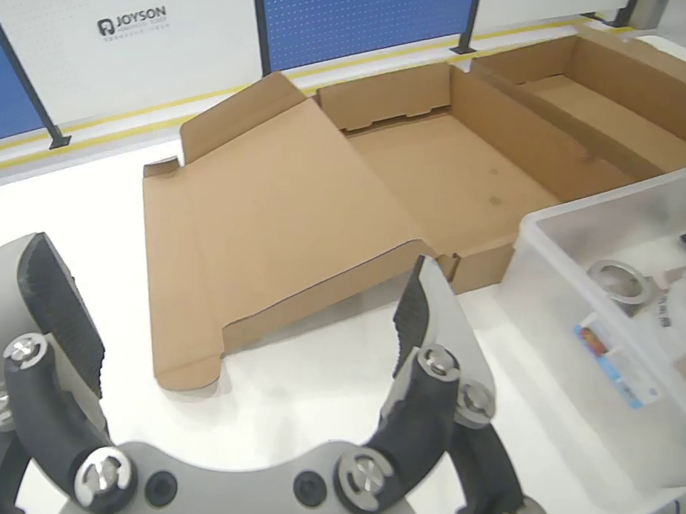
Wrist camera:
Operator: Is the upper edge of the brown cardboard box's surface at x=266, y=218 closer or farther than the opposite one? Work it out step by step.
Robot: Normal (right, down, forward): (-0.18, -0.54, -0.82)
Result: farther
